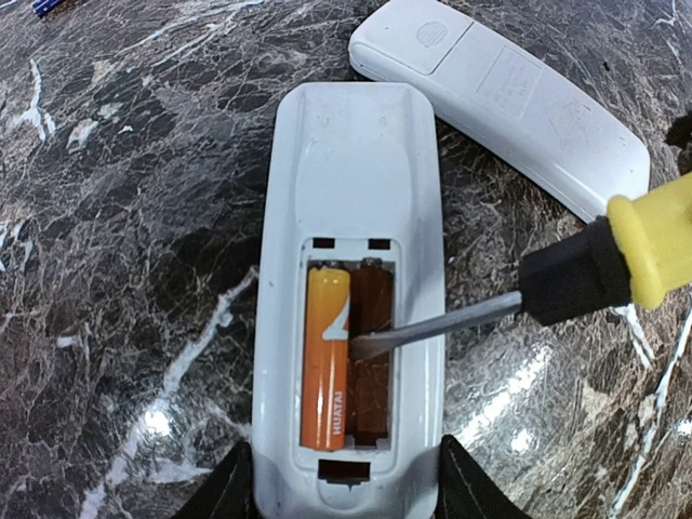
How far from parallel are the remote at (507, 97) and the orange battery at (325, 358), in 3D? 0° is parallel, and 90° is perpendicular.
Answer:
56°
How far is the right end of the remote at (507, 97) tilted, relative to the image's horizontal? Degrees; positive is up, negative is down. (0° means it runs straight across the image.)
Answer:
-35
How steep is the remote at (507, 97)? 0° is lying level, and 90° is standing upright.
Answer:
0°
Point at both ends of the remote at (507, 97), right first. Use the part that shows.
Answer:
(635, 205) and (363, 12)
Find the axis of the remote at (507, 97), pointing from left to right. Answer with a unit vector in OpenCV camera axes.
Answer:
[0.81, 0.58, -0.08]
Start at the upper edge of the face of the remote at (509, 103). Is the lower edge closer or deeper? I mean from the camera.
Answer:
closer
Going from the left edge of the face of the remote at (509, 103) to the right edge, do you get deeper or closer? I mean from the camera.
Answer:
deeper
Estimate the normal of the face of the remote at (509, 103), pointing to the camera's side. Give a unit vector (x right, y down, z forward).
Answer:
[0.07, -0.25, -0.97]
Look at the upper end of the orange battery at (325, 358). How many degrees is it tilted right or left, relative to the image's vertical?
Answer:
2° right
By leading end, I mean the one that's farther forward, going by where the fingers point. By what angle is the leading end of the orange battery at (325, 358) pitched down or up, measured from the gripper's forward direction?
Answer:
54° up
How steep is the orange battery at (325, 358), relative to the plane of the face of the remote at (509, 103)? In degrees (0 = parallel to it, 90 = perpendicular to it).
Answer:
2°
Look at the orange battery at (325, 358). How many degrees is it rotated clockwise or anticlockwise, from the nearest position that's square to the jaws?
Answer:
3° clockwise
